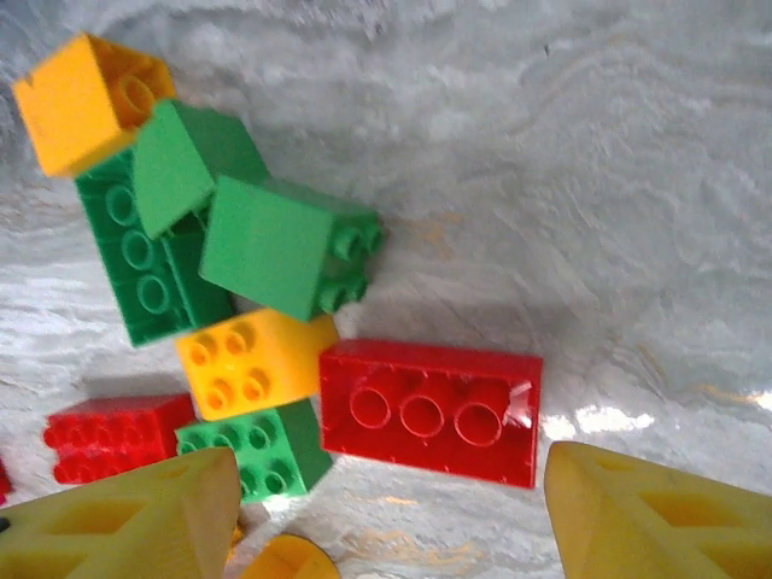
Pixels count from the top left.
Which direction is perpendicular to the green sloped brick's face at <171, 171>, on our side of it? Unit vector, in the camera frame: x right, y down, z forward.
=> (-0.35, 0.16, -0.93)
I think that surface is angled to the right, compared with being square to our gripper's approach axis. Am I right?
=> No.
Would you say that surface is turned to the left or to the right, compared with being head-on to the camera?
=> To the left.
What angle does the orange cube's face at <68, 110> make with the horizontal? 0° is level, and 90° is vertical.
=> 0°.
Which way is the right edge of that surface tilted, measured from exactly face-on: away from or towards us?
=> Towards us.
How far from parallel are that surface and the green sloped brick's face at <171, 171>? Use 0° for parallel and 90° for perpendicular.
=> 1°.
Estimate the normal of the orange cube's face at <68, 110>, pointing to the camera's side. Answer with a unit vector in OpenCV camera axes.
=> (-0.35, 0.17, -0.92)
